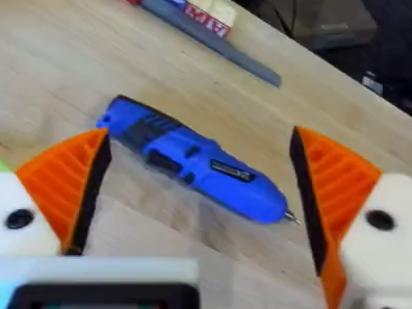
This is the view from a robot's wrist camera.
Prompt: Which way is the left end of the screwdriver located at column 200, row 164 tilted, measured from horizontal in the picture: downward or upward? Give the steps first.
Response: Ends: left column 106, row 107; right column 300, row 224
Result: up

